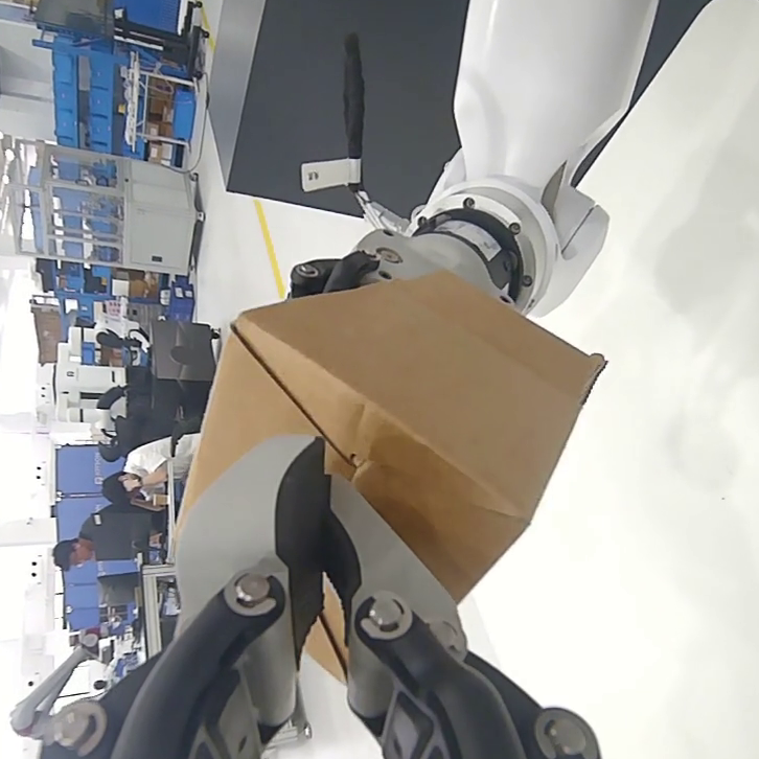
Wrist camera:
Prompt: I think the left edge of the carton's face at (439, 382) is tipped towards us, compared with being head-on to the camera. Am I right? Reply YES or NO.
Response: YES

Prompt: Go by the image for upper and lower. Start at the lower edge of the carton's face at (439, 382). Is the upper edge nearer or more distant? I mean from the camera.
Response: More distant.

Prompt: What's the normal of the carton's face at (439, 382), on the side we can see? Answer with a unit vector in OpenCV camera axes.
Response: x=0.34, y=-0.75, z=-0.57

